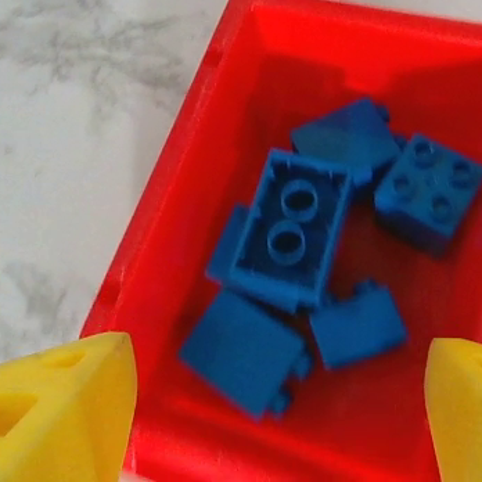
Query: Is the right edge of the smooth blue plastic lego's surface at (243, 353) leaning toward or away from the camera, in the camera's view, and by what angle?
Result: Toward by 13°.
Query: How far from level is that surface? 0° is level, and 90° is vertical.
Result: 2°.
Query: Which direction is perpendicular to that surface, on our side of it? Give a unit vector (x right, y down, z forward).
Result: x=-0.23, y=-0.24, z=-0.94
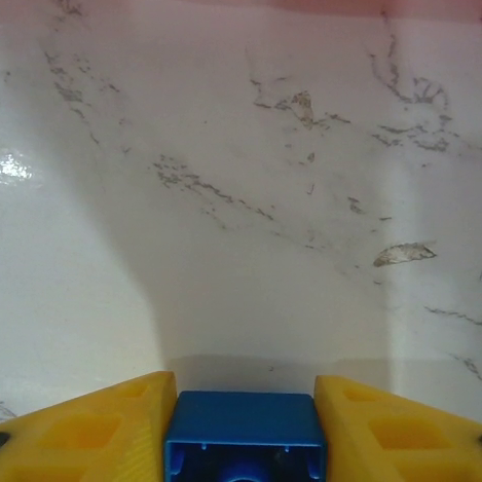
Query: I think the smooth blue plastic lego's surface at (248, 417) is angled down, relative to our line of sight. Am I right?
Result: No.
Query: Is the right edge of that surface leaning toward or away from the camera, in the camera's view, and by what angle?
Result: Away by 3°.
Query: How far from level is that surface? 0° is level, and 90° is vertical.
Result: 87°.
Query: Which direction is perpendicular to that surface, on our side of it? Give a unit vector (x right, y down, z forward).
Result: x=0.02, y=-0.99, z=-0.16
